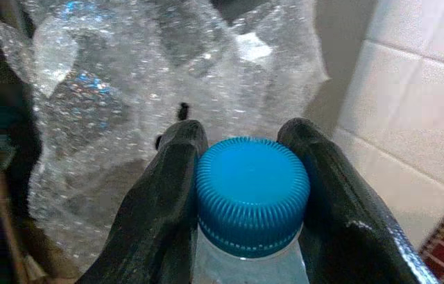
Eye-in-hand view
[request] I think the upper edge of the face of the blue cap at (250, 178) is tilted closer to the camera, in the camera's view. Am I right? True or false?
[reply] false
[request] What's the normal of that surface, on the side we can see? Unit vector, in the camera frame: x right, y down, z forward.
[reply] [0.02, -0.76, -0.65]
